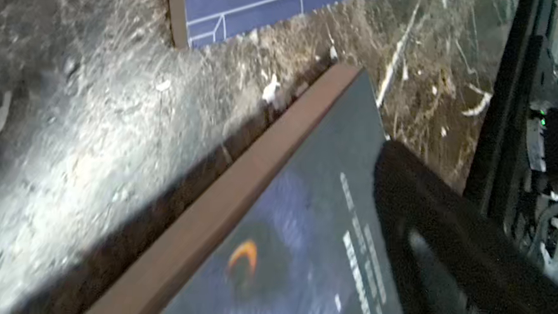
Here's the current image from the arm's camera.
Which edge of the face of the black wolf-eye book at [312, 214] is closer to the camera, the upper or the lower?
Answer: upper
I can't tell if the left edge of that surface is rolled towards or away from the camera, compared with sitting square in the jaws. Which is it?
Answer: towards
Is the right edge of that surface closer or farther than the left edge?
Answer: farther
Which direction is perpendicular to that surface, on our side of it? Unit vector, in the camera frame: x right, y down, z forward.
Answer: [0.78, 0.21, -0.59]
